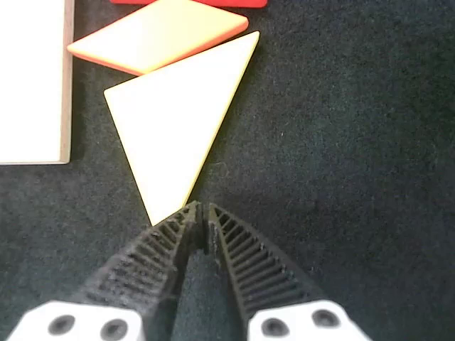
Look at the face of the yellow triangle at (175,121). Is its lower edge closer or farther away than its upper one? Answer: Closer.
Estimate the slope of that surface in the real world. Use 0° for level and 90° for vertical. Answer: 2°.
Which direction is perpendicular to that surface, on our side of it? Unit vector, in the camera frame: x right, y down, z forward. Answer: (-0.01, -0.08, -1.00)
